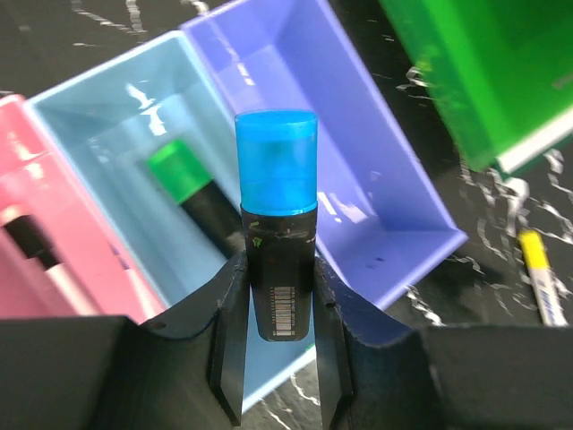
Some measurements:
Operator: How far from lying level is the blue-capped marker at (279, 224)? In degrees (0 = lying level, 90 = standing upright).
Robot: 28°
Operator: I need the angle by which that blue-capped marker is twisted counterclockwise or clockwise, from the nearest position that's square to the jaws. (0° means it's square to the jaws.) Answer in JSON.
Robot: {"direction": "CCW", "degrees": 3}
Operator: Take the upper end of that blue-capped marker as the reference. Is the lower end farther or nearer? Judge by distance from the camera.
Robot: farther
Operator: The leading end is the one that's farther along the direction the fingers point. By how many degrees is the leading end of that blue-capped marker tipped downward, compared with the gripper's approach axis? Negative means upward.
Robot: -71
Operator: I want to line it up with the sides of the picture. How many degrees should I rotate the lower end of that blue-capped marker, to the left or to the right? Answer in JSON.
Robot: {"turn": "left", "degrees": 3}
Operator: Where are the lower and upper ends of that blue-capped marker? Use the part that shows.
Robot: (285, 340) and (274, 110)
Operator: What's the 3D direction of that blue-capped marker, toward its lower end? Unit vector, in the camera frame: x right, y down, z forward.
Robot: x=0.03, y=0.86, z=0.50
